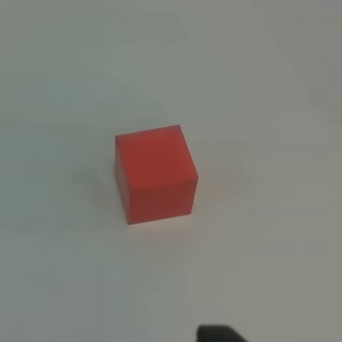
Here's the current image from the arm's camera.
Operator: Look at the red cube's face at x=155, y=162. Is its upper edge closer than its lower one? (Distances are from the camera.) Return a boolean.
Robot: False
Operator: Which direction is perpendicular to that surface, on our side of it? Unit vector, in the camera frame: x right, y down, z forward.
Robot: [0.06, -0.55, -0.84]
